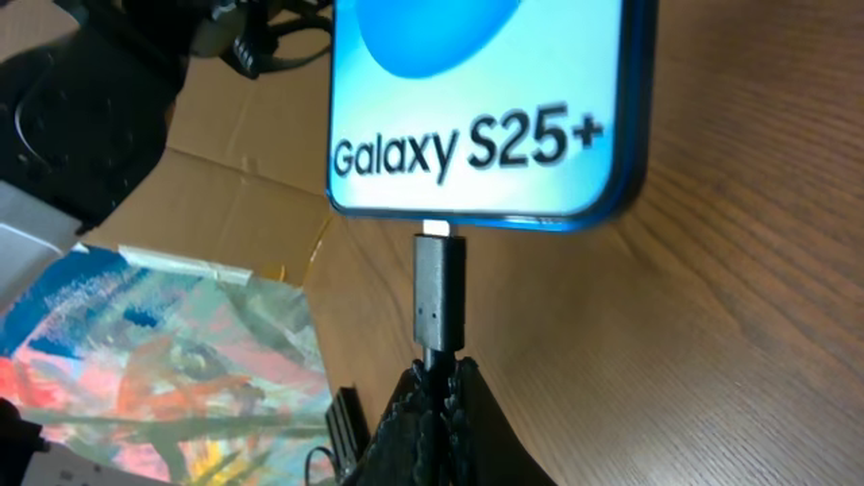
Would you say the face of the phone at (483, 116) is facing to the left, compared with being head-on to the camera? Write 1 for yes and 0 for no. 1
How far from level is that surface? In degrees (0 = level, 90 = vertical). 18°
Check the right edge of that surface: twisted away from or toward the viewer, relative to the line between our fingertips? Toward the viewer
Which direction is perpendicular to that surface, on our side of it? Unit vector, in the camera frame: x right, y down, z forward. x=-0.69, y=0.00, z=-0.72
